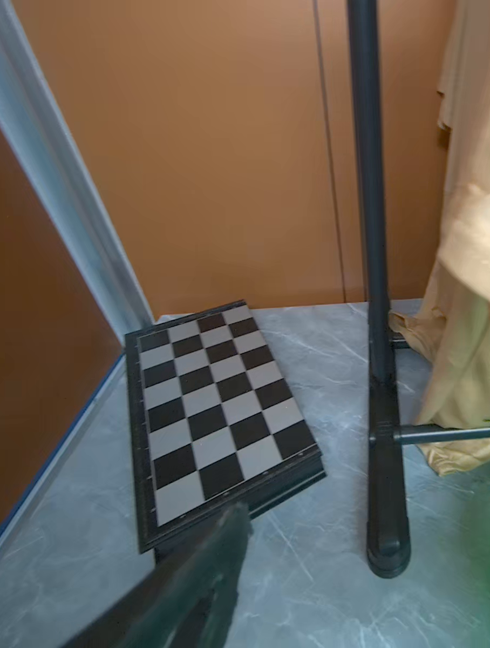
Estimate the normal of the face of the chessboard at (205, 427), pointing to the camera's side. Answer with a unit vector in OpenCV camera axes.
x=-0.25, y=-0.79, z=-0.56
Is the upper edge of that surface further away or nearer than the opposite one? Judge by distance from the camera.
Further away.
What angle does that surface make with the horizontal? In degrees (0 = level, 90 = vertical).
1 degree.
